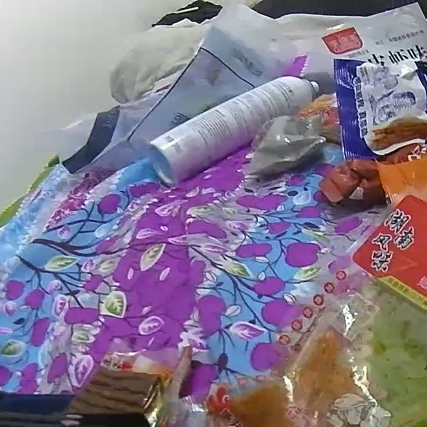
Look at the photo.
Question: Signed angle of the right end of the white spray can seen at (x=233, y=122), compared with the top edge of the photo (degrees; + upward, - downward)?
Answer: 29

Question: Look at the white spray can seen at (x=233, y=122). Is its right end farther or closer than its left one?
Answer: farther

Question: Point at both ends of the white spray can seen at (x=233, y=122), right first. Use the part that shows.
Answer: (x=315, y=81) and (x=155, y=170)

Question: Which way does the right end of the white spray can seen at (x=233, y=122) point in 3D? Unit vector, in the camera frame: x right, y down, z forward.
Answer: x=0.76, y=-0.55, z=0.34

